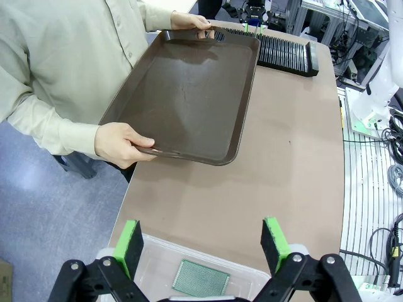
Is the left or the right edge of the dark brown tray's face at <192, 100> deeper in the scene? the left edge
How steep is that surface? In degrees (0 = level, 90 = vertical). 5°
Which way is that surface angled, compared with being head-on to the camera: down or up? up
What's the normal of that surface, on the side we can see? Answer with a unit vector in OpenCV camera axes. [-0.10, -0.45, -0.89]
